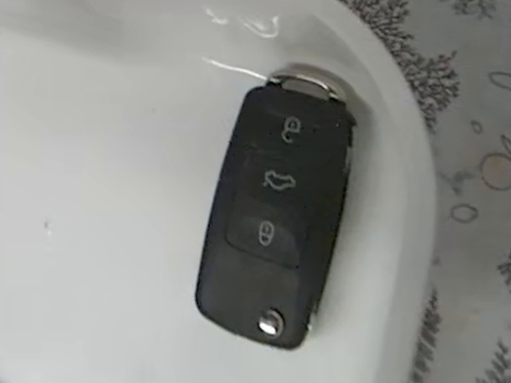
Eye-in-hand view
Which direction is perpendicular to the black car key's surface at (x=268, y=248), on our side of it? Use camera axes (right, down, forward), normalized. [-0.29, -0.06, -0.95]
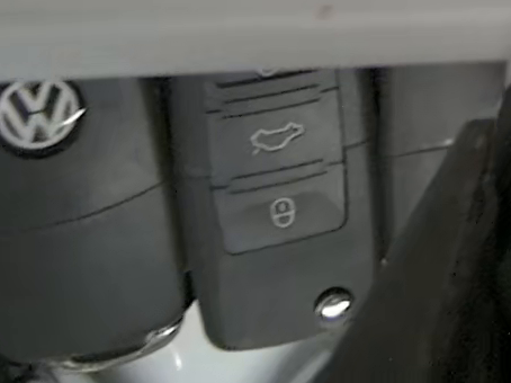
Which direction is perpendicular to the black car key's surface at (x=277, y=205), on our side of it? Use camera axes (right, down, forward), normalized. [-0.12, 0.59, -0.80]
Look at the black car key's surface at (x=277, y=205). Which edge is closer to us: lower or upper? upper
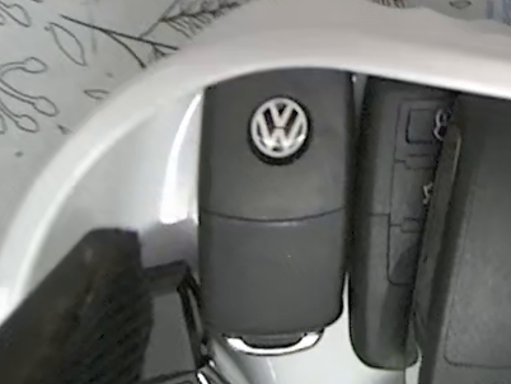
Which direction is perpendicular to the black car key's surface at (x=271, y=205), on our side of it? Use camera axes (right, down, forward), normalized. [-0.02, 0.47, -0.88]
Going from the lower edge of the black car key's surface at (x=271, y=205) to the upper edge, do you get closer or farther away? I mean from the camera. closer
